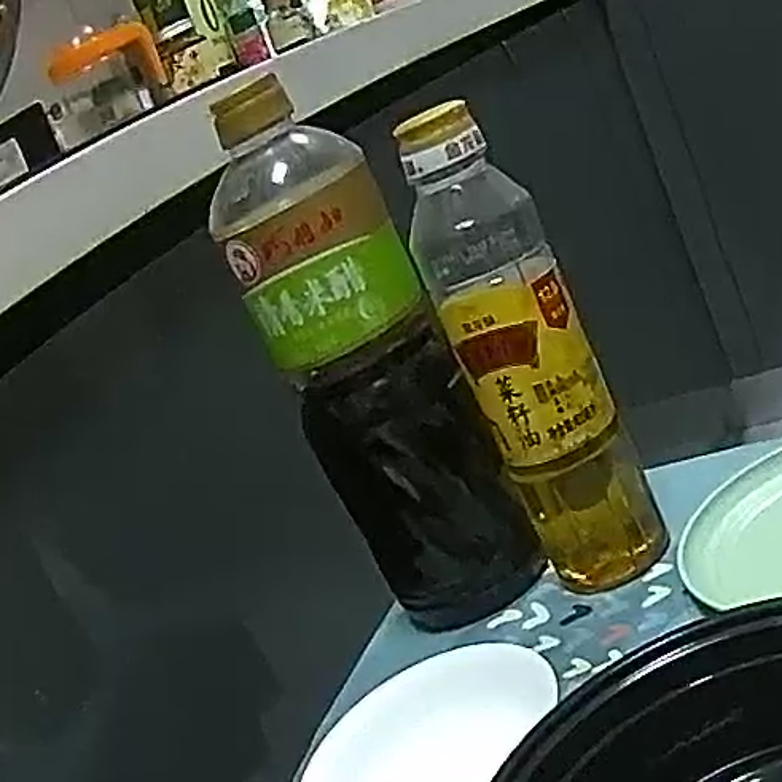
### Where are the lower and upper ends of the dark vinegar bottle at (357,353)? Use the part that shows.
(489,614) and (244,87)

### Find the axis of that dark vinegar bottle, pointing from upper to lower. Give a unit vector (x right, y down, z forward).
(0.43, 0.86, 0.26)

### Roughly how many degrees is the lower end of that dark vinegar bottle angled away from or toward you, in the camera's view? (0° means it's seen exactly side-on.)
Away by 14°.

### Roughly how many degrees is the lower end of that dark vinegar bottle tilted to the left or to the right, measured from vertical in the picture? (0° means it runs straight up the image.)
Right by 25°.

